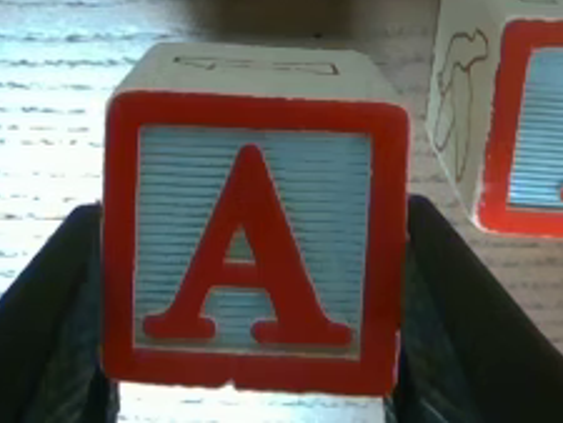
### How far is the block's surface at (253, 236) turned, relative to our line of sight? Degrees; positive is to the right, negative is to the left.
1

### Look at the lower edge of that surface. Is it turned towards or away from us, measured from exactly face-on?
Away.

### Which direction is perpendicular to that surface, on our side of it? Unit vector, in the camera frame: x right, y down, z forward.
[0.05, 0.31, -0.95]

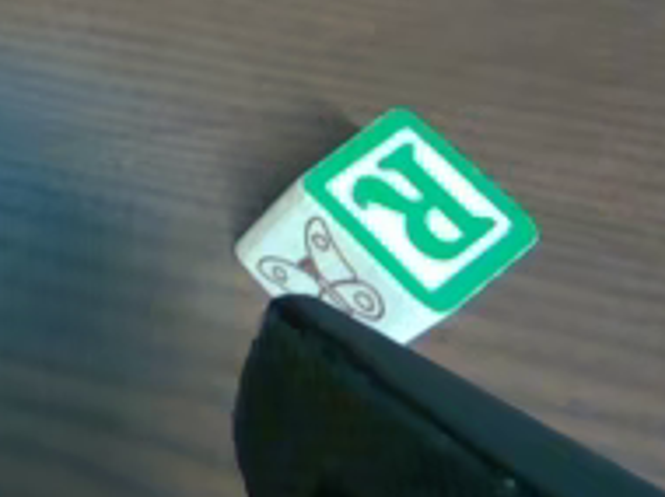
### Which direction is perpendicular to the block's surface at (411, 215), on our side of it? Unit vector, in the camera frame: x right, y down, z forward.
[0.40, -0.40, -0.82]

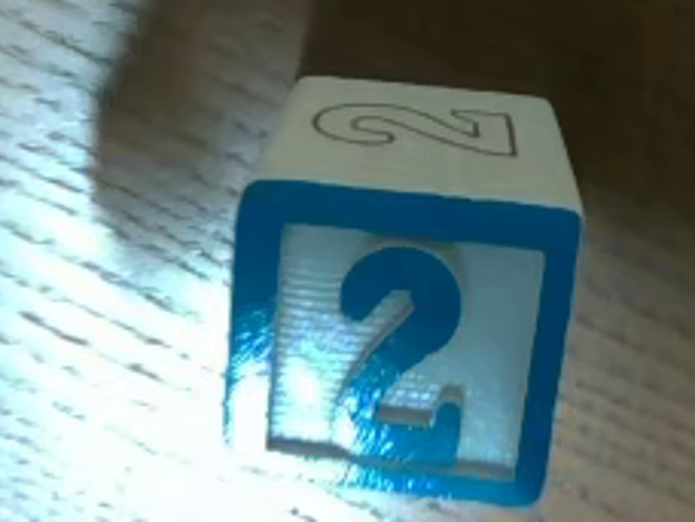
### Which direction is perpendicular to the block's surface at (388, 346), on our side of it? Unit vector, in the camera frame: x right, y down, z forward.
[-0.11, 0.40, -0.91]

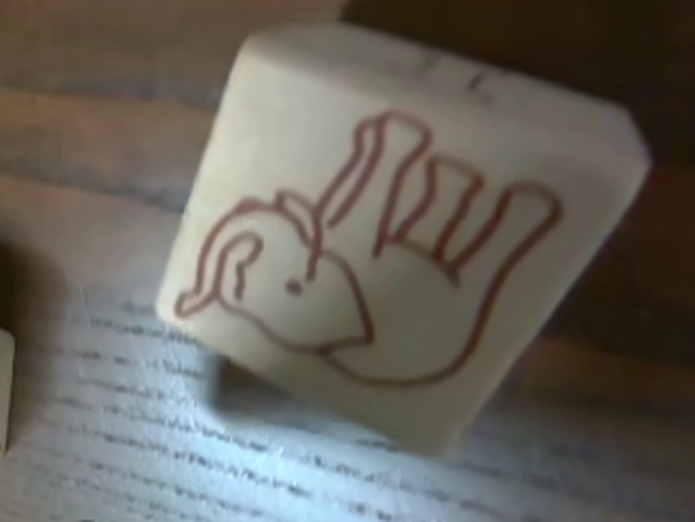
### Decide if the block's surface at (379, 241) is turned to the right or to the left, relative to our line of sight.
Left.

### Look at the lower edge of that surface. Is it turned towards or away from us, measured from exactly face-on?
Away.

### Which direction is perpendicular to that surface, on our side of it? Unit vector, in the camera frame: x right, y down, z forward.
[-0.20, 0.29, -0.94]

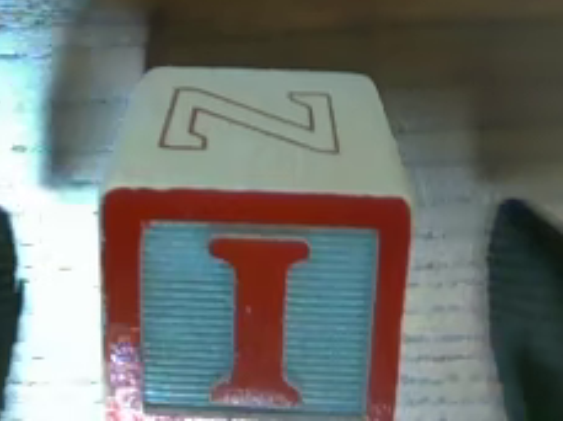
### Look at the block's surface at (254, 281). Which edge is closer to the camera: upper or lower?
Upper.

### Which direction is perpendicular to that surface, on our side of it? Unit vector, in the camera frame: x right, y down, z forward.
[0.02, 0.51, -0.86]

